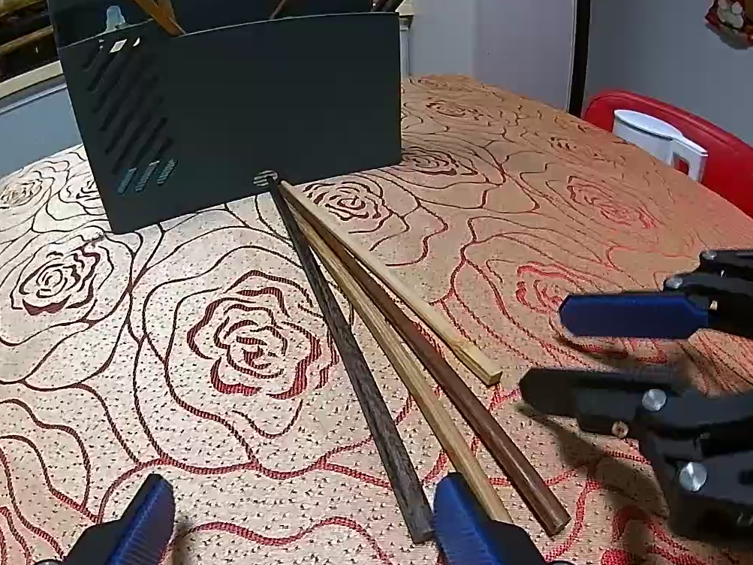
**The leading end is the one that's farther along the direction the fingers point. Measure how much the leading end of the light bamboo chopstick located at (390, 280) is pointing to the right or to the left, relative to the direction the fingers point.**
26 degrees left

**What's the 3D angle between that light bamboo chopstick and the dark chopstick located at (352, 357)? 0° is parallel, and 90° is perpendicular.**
12 degrees

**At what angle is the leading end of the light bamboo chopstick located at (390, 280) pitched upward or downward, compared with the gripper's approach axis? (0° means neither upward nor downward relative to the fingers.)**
27 degrees up

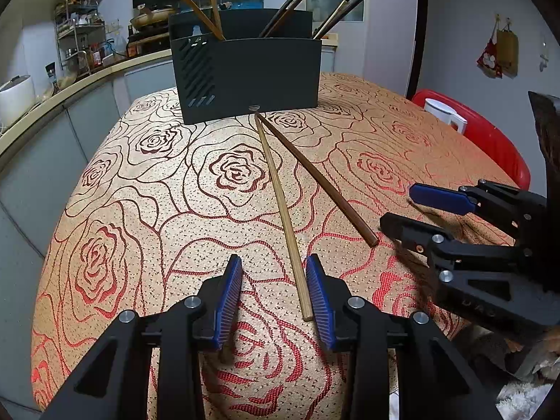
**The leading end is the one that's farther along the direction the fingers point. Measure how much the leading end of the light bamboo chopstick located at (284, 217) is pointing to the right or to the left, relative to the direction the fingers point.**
9 degrees left

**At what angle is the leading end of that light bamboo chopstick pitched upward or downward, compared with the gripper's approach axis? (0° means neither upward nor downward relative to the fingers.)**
29 degrees up

